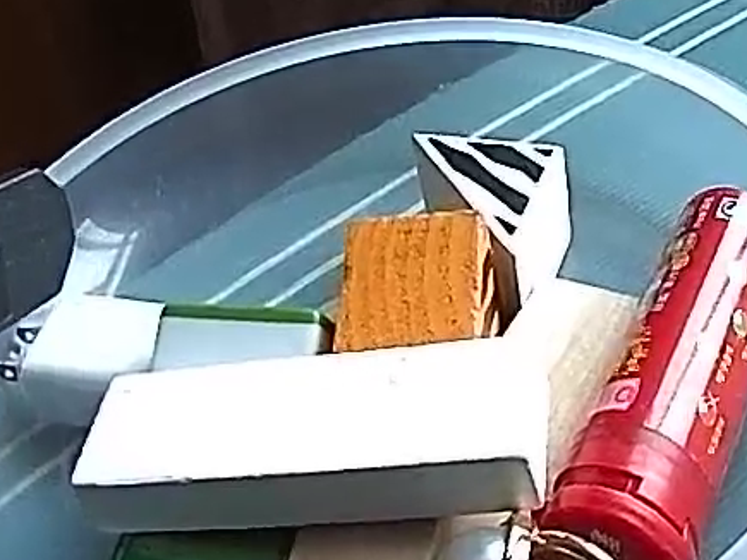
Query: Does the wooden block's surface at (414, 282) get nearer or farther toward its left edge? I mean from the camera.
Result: farther
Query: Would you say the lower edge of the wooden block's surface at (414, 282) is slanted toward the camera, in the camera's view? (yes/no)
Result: yes
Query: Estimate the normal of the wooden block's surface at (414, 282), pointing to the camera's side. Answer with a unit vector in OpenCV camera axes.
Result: [-0.22, -0.64, -0.74]
